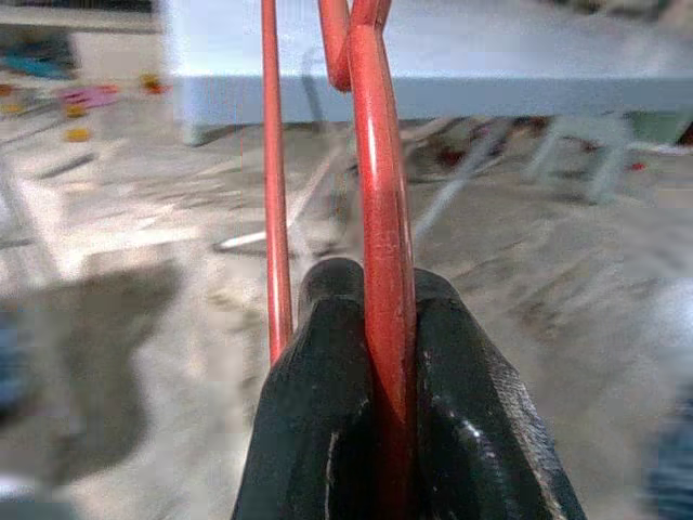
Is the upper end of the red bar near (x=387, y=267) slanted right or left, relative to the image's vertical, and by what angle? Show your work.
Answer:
Ends: upper (x=367, y=24); lower (x=406, y=518)
Result: left by 4 degrees
